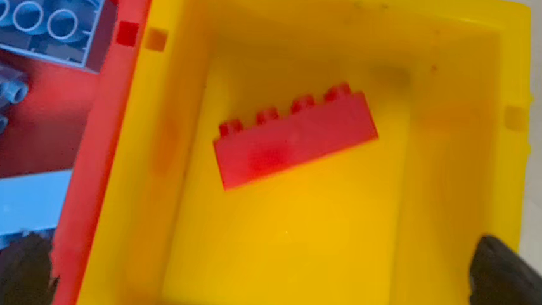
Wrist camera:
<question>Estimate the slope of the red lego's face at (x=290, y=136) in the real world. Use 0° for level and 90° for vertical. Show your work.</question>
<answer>Normal (right, down, forward): (0.08, 0.12, -0.99)
Up: (0.03, -0.01, -1.00)
Result: 8 degrees</answer>
